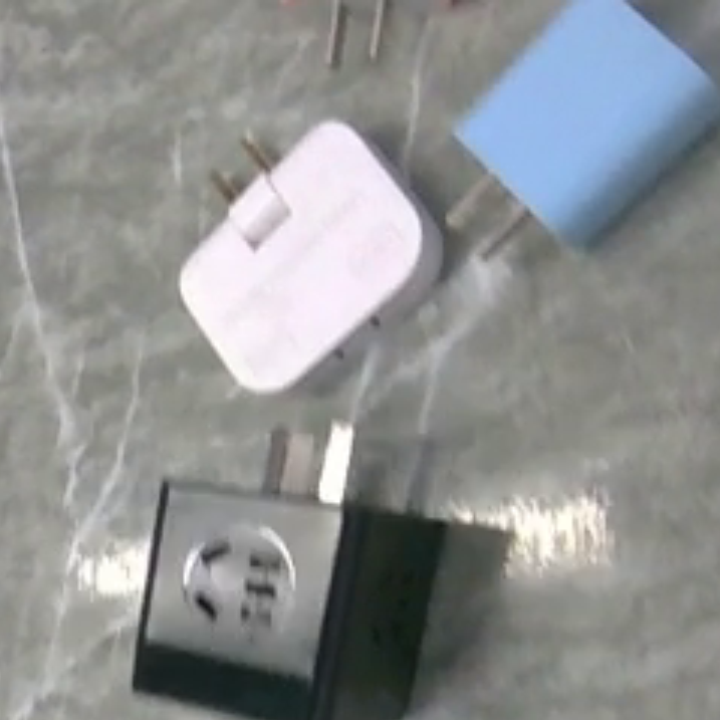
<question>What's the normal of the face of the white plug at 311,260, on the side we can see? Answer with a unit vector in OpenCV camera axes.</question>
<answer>(-0.42, -0.18, -0.89)</answer>
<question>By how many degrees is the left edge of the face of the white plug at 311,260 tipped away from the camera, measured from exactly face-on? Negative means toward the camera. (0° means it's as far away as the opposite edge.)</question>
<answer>28</answer>
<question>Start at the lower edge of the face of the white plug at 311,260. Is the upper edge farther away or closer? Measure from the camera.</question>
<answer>Farther away.</answer>
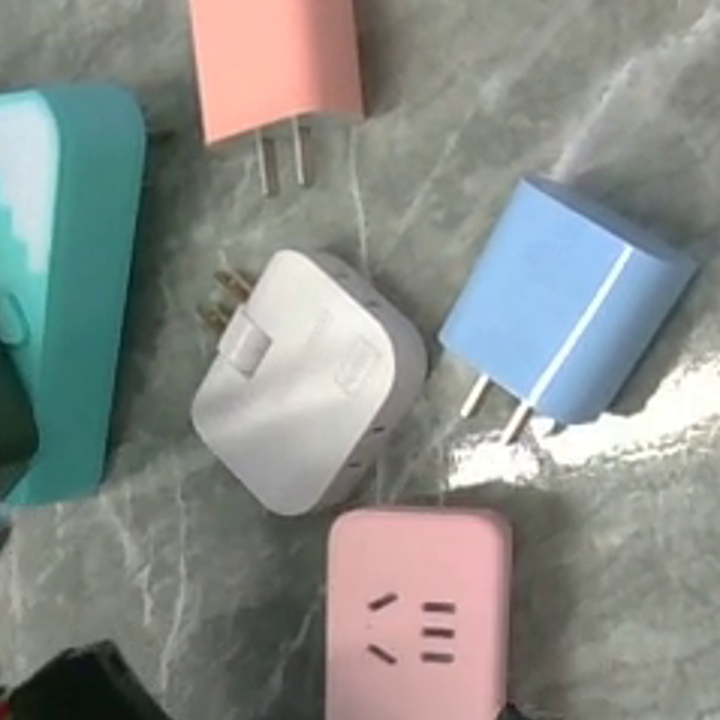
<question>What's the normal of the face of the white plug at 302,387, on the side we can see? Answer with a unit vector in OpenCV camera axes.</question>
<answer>(-0.57, 0.02, -0.82)</answer>
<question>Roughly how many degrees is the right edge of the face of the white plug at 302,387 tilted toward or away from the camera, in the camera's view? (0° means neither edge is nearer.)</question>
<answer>37° toward the camera.</answer>
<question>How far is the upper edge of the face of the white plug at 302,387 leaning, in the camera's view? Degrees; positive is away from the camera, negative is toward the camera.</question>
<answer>-3</answer>
